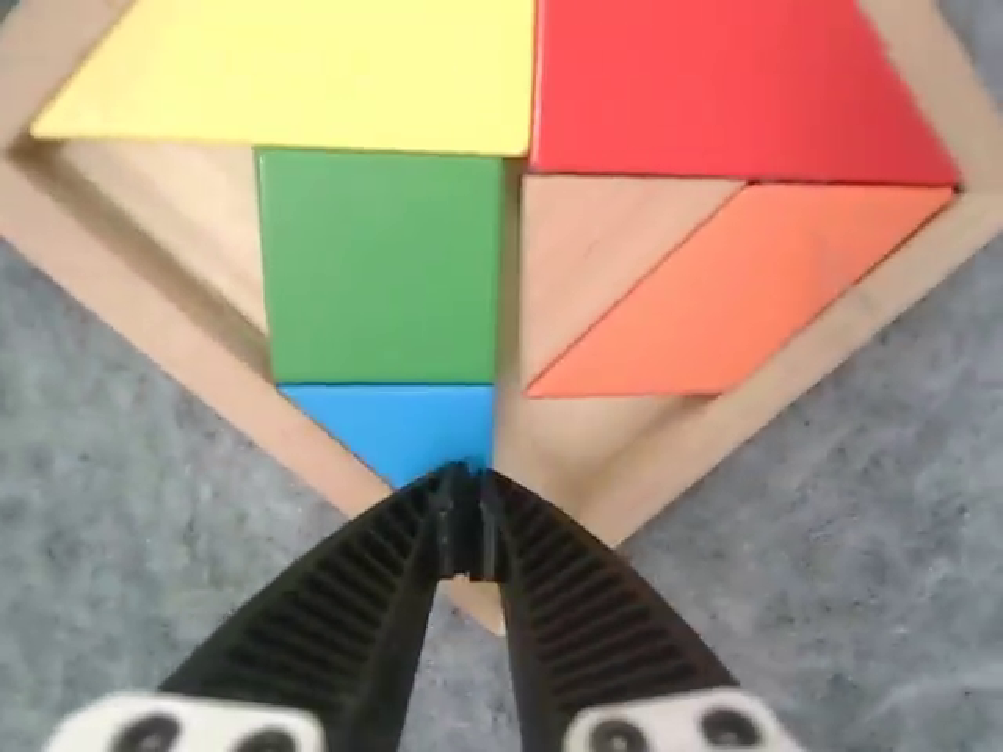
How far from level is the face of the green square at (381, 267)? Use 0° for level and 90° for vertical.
3°
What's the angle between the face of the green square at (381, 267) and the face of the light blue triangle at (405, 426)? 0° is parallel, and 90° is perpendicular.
2°
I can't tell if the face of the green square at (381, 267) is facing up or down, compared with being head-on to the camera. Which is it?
down
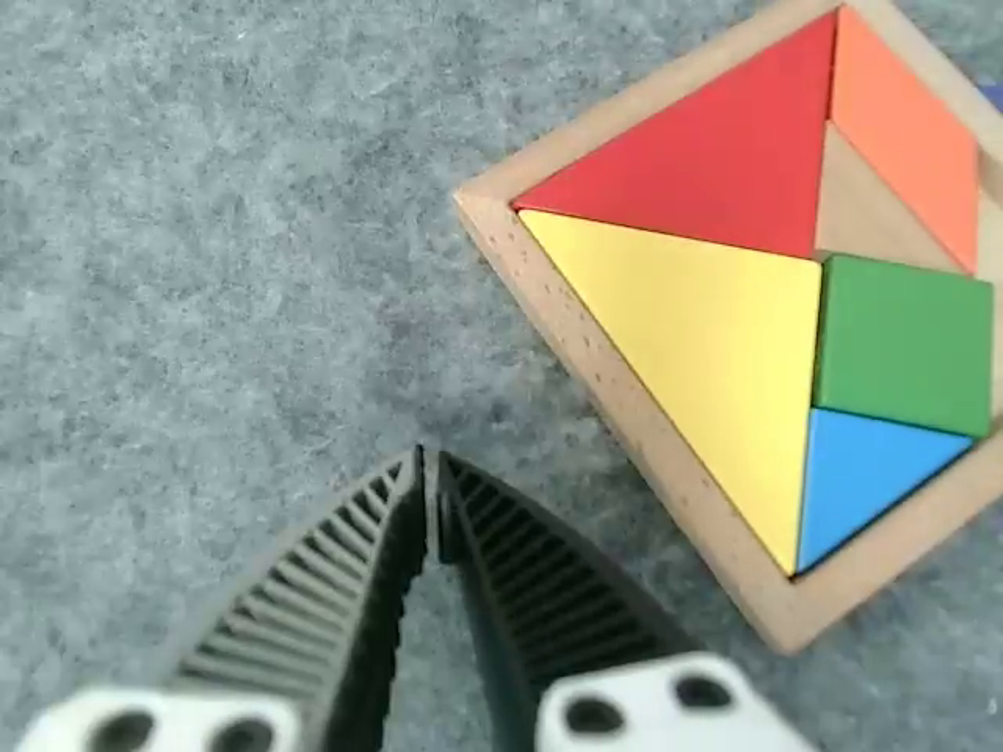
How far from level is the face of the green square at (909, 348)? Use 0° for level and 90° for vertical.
1°
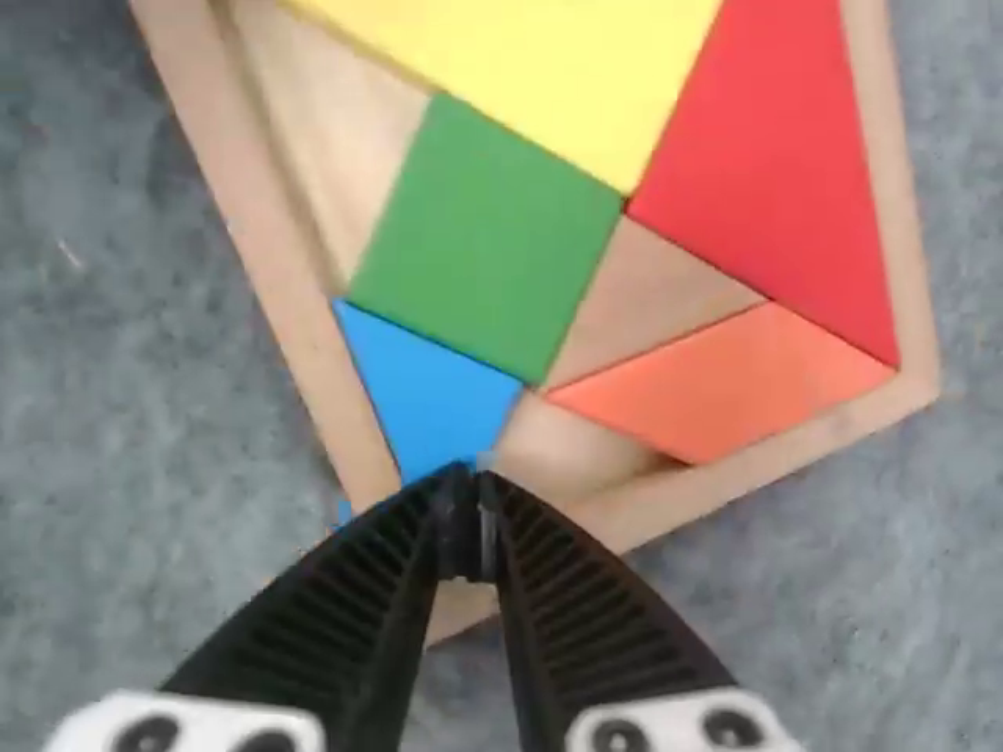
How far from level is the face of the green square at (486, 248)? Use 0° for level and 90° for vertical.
2°
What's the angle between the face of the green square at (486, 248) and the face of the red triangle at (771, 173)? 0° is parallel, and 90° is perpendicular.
1°
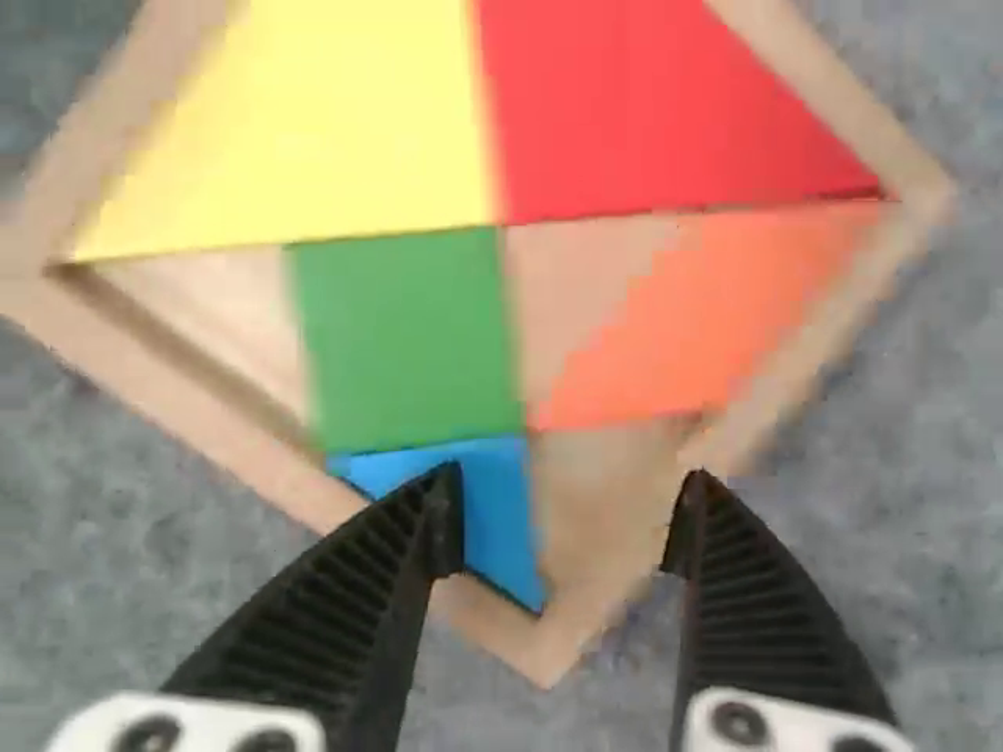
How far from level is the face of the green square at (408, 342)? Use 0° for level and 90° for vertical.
4°
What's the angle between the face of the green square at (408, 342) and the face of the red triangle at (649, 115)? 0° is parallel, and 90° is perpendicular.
3°
